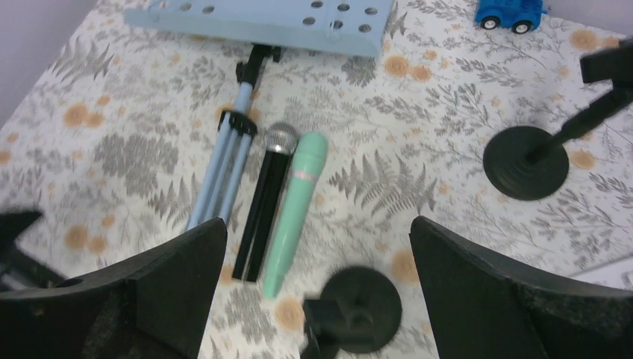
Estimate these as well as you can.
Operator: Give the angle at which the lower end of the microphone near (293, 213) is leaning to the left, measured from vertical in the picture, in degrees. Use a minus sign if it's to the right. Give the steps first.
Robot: Ends: lower (269, 298); upper (316, 132)
Result: 16
